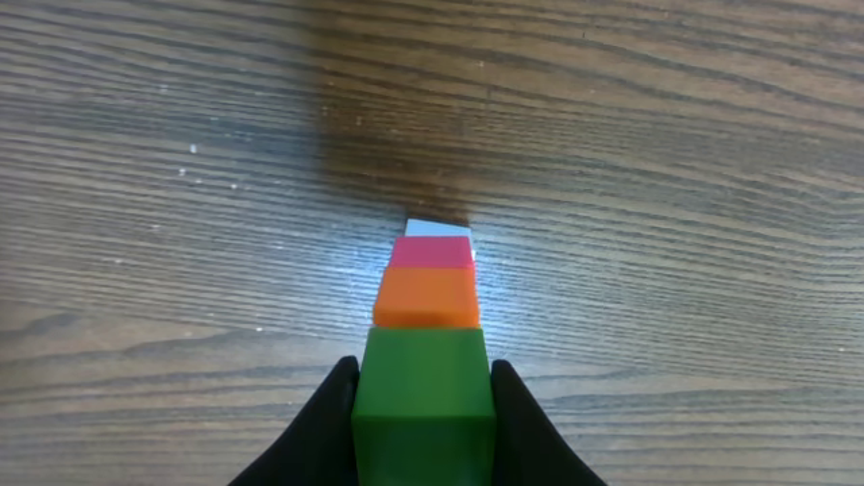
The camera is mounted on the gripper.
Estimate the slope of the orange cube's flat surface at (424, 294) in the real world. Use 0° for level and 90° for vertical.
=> 86 degrees
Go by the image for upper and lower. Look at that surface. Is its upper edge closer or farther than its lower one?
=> farther
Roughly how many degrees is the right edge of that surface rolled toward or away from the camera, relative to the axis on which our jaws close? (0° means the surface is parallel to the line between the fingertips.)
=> 0 degrees
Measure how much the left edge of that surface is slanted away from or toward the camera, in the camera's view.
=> 1 degree toward
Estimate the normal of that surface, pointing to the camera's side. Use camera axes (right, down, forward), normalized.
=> [0.02, -0.92, -0.40]
